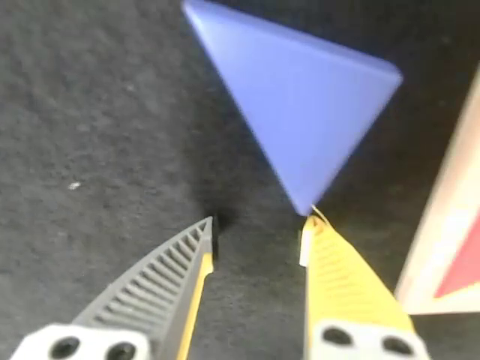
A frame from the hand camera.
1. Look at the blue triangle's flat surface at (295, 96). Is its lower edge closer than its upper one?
no
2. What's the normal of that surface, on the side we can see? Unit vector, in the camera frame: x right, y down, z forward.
[-0.02, 0.66, -0.75]
